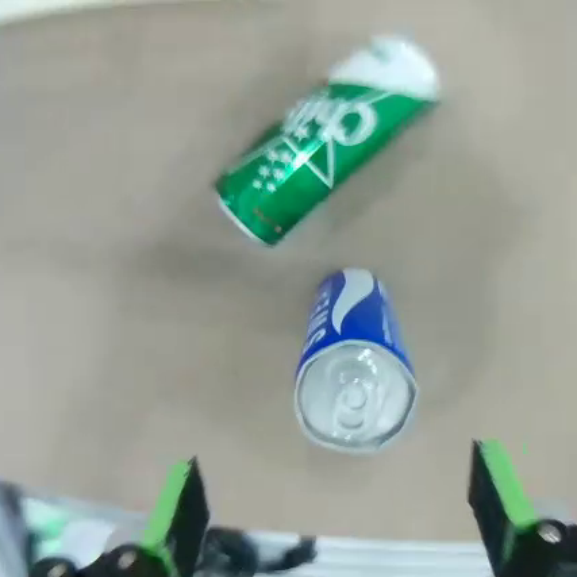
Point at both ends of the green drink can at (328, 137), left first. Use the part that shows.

(238, 225) and (423, 53)

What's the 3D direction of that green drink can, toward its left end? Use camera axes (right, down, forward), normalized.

(-0.71, 0.66, 0.25)

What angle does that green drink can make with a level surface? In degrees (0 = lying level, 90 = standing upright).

0°.

